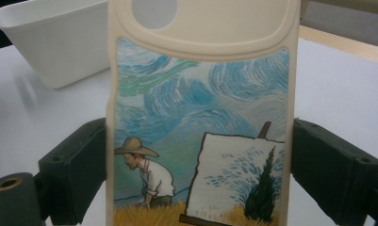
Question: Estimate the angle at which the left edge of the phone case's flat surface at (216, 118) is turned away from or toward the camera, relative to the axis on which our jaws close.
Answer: 2° toward

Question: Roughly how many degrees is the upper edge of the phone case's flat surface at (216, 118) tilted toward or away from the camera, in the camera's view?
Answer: 3° toward

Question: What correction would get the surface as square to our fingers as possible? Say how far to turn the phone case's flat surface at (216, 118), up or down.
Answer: turn it 17° down

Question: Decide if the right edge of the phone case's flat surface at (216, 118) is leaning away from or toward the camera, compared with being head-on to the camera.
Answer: away

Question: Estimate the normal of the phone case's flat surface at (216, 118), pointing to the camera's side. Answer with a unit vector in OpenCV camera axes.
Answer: [0.09, 0.02, -1.00]

